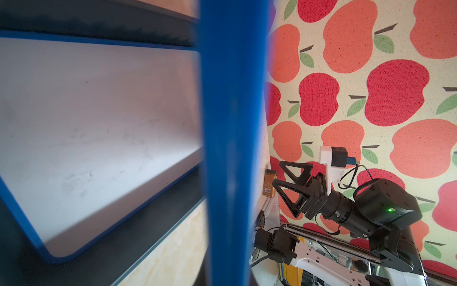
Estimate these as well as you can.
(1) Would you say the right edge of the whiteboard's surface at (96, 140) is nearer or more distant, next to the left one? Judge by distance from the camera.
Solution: More distant
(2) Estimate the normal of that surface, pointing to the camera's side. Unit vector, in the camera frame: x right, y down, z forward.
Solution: [0.85, 0.08, -0.52]
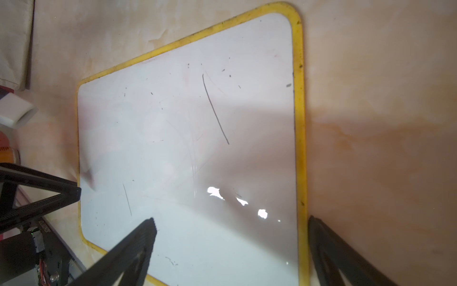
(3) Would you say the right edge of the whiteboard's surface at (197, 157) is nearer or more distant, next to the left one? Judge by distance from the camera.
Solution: Nearer
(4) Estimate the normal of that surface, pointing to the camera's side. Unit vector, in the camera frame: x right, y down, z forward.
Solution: [-0.44, 0.05, -0.90]
